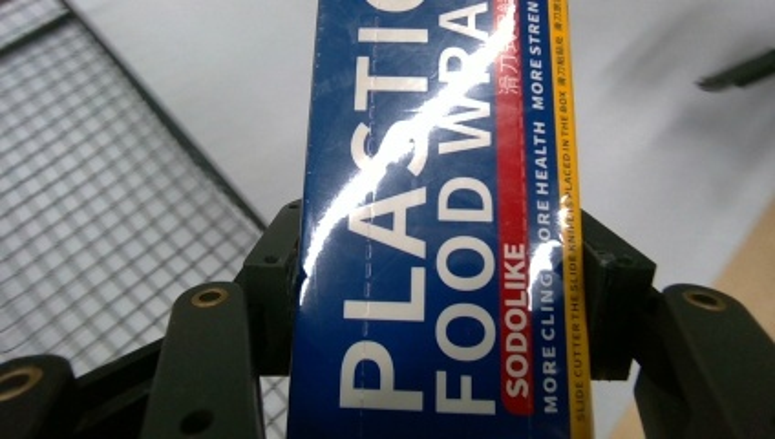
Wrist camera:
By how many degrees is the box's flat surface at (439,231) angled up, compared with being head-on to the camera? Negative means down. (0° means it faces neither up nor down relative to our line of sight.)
11
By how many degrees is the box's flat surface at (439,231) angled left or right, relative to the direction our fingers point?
left by 3 deg
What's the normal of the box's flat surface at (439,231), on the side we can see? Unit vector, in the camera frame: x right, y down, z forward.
(-0.04, -0.22, -0.97)
